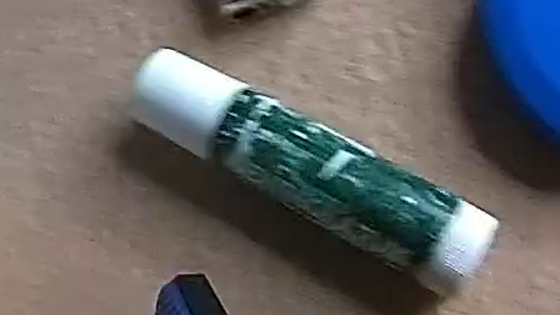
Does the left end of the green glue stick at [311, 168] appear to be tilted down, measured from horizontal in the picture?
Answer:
no
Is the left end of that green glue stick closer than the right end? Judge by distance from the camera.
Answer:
no
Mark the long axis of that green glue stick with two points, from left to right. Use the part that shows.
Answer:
[136, 76] and [481, 263]
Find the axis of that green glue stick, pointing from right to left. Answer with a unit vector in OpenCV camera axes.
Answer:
[-0.86, -0.45, 0.24]
